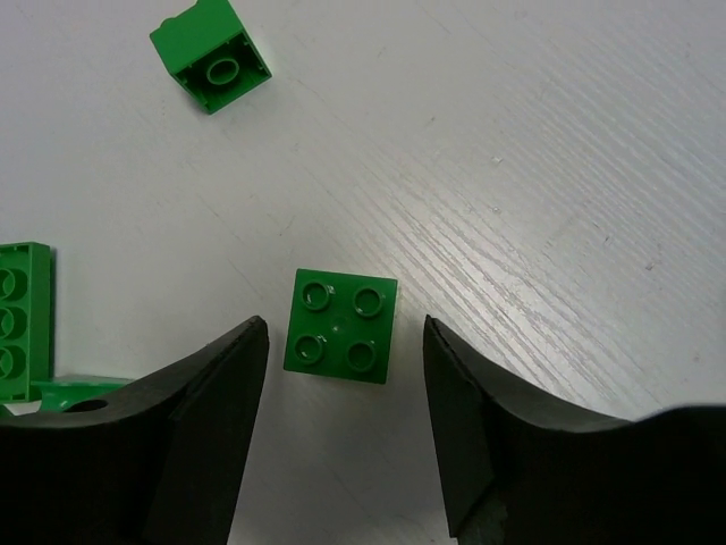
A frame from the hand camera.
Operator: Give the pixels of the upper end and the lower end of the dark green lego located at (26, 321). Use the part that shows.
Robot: (26, 243) and (26, 401)
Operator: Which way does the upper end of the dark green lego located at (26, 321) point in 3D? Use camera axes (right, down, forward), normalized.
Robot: [-0.10, -0.98, 0.14]
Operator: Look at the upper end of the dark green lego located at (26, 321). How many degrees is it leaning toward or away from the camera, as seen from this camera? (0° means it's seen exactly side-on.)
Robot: Away by 5 degrees
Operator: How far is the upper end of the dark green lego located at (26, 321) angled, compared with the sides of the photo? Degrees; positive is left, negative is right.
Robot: 0
